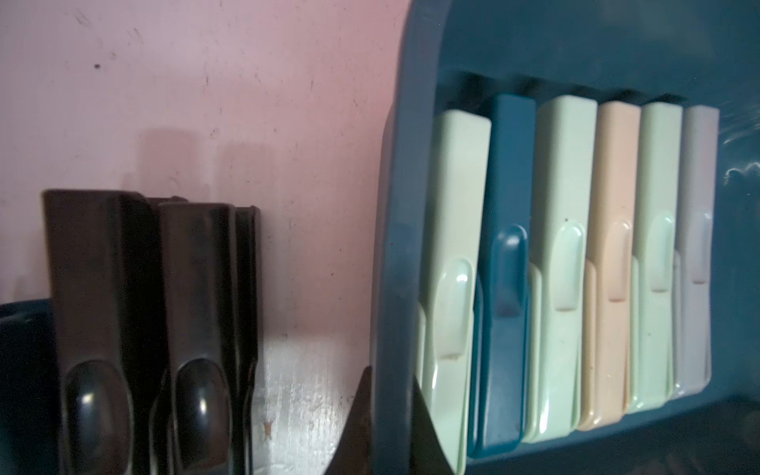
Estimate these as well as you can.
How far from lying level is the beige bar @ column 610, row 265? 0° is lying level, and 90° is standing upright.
1°
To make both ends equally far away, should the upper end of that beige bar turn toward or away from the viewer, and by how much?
turn it 7° away from the viewer
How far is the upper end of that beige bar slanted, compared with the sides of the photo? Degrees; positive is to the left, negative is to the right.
-3
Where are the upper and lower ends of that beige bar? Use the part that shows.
column 619, row 100 and column 599, row 437
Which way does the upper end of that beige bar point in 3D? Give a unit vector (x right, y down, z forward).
[0.02, -1.00, -0.06]
